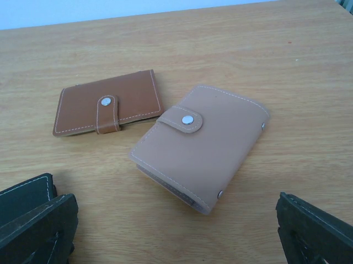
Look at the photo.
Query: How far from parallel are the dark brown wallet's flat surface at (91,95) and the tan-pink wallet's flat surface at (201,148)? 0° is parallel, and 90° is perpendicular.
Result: 0°.
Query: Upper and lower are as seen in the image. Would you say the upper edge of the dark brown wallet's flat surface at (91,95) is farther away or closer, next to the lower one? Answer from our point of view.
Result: Farther away.
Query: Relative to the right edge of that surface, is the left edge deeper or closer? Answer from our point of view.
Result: Deeper.
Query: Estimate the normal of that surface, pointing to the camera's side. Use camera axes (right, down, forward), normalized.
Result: (-0.11, -0.63, -0.77)
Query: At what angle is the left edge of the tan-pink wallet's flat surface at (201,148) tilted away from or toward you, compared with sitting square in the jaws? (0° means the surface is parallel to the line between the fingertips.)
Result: Away by 6°.
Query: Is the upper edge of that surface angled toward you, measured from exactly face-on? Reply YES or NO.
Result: NO
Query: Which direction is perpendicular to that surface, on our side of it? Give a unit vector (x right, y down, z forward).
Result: (-0.11, -0.63, -0.77)
